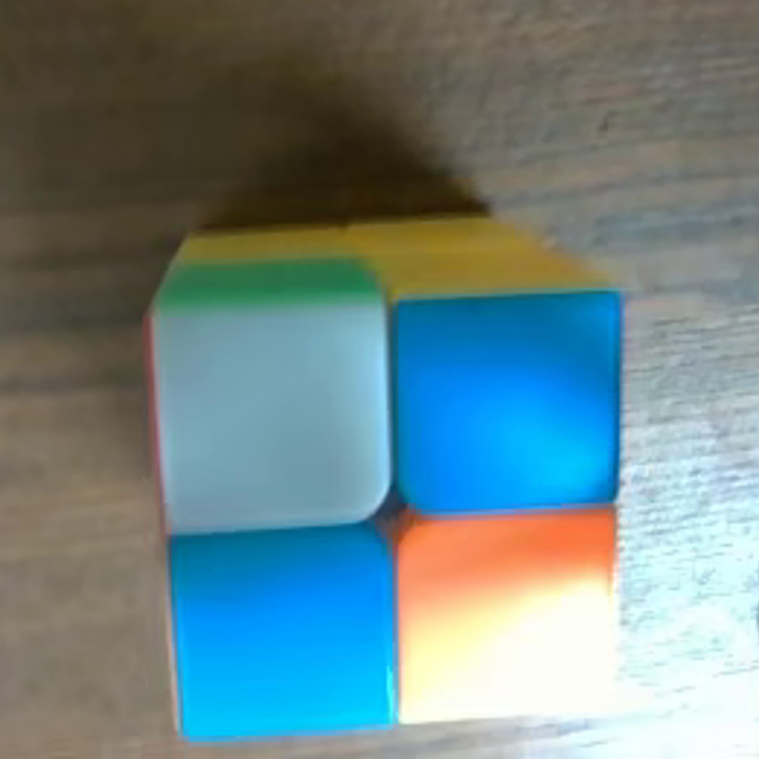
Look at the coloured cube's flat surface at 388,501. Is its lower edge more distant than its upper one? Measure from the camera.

Yes

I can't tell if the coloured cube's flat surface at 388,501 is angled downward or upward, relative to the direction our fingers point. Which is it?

Up

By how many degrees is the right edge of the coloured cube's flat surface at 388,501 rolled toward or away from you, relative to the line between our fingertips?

3° away

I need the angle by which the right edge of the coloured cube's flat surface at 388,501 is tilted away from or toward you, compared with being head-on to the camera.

7° away

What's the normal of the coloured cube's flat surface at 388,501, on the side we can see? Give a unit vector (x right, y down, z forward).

x=0.11, y=0.29, z=-0.95

